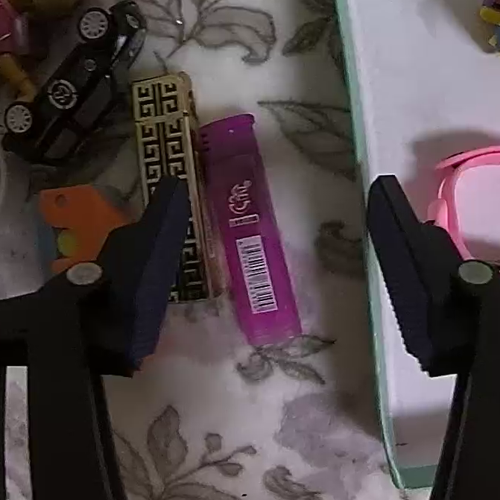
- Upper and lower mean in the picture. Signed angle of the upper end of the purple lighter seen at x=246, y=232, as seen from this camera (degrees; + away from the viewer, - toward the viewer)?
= -1
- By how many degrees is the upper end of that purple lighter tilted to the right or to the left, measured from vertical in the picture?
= 11° left.
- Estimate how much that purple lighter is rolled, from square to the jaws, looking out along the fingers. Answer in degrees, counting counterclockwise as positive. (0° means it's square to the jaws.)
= 14
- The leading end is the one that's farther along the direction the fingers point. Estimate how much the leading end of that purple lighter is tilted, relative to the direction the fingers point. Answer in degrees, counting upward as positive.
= 56
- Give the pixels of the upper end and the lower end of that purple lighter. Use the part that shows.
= x=224, y=117 and x=269, y=346
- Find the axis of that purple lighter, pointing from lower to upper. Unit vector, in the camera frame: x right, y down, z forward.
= [-0.19, -0.98, -0.05]
